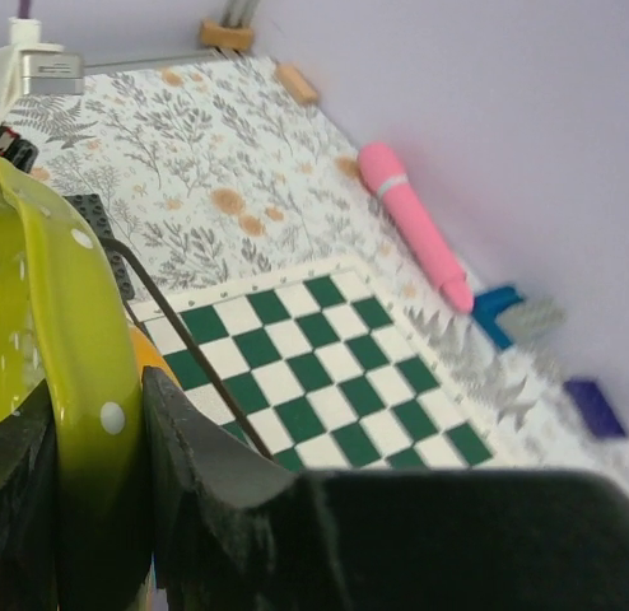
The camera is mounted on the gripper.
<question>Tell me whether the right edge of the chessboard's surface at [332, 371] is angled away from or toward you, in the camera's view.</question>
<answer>Away from me.</answer>
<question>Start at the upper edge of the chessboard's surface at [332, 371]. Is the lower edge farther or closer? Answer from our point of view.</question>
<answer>Closer.</answer>
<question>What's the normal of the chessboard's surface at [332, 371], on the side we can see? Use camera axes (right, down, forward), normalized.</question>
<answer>x=0.47, y=-0.56, z=-0.68</answer>
